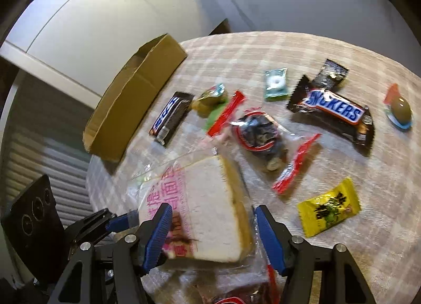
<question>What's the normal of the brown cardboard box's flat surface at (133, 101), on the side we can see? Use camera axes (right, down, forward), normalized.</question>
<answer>[0.75, 0.35, -0.56]</answer>
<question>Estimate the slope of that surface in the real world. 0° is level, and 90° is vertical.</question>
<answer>86 degrees</answer>
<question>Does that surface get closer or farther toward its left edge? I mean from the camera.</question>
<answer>Closer</answer>
